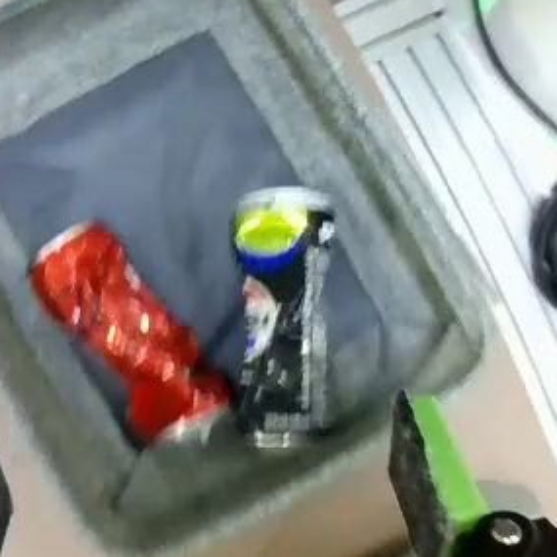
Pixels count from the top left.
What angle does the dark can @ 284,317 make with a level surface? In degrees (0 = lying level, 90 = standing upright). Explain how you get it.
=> Ends: upper 281,188; lower 284,447
Axis, lower to upper (right, down, forward): x=-0.02, y=-0.99, z=0.17
Up: x=0.09, y=-0.07, z=-0.99
Result: 6°
